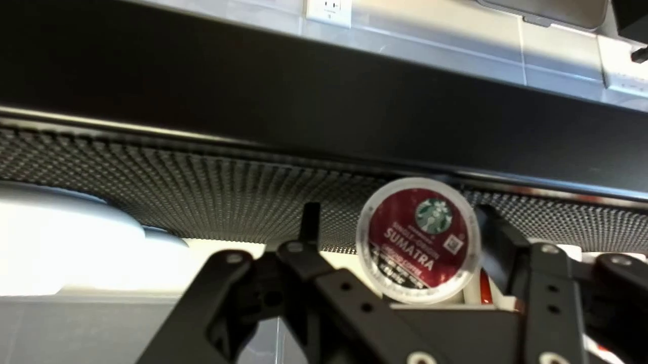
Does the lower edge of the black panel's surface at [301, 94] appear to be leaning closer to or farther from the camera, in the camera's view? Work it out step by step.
Normal (right, down, forward): [0.27, -0.17, -0.95]
Result: closer to the camera

